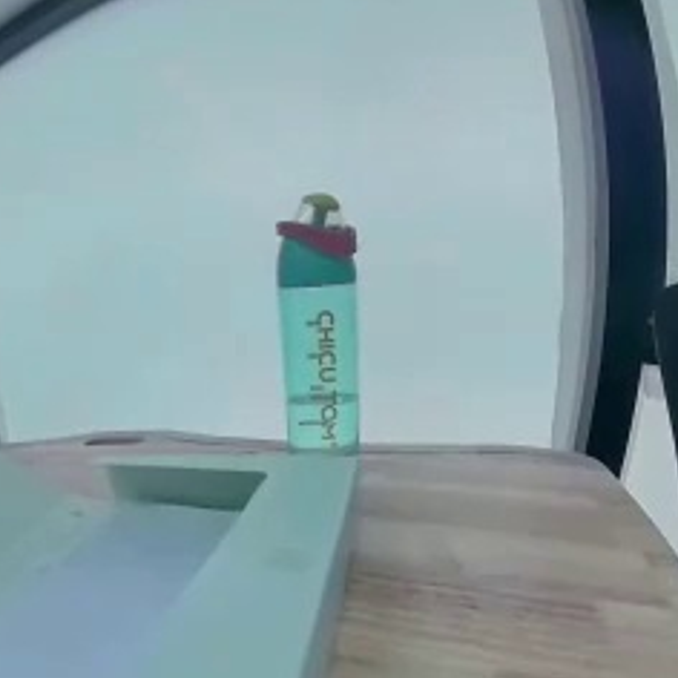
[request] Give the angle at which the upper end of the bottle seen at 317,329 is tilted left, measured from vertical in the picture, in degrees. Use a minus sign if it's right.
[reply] 4
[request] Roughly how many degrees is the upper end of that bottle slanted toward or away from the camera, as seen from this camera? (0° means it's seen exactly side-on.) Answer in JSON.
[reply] {"direction": "toward", "degrees": 1}
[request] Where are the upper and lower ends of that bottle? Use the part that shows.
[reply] 307,196 and 323,453
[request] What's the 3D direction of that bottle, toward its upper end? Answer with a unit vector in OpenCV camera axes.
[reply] (-0.05, -1.00, -0.05)
